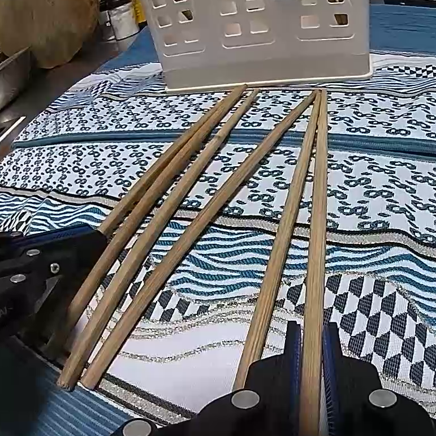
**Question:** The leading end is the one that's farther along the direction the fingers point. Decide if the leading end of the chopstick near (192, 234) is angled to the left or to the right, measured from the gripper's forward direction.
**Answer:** To the right.

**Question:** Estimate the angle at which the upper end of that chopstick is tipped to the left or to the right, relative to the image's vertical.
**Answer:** To the right by 38 degrees.

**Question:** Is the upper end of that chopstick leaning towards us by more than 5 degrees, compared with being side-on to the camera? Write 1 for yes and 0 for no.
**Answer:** 0

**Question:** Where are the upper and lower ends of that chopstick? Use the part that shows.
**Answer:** (315, 93) and (85, 386)

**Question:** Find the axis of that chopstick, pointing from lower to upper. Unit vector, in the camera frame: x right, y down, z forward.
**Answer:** x=0.56, y=-0.70, z=0.45

